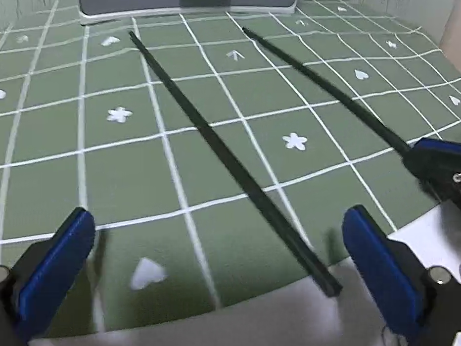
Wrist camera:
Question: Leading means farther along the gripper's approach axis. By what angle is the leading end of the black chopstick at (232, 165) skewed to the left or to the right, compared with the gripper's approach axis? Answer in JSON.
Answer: {"direction": "left", "degrees": 35}

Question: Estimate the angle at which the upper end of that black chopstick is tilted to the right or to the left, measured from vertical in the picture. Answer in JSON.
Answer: {"direction": "left", "degrees": 38}

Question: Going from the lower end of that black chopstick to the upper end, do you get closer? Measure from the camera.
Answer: no

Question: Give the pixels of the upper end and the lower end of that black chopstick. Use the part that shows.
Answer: (129, 32) and (337, 295)

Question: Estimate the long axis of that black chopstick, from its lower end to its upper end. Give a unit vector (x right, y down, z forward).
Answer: (-0.54, -0.70, 0.47)

